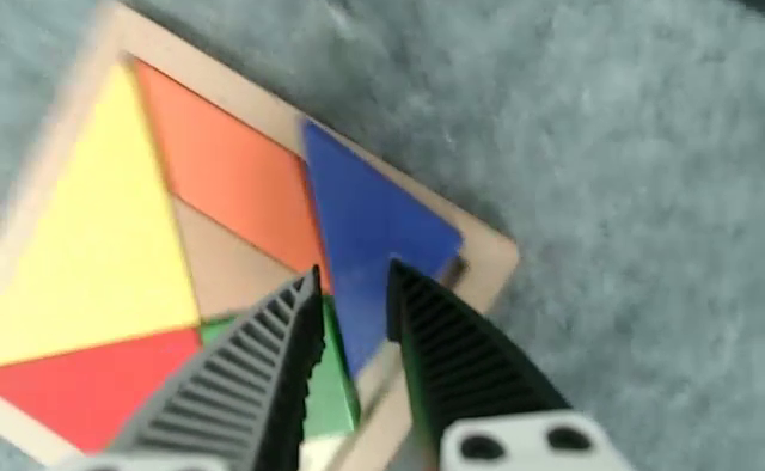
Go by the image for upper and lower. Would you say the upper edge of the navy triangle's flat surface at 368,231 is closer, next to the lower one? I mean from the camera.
Yes.
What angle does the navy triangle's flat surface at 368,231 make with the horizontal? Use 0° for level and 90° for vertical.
10°.
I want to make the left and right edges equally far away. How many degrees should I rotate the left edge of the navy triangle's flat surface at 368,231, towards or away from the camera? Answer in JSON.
{"turn": "towards", "degrees": 6}
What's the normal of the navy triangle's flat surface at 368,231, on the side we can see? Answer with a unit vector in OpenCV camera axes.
(-0.07, 0.33, -0.94)
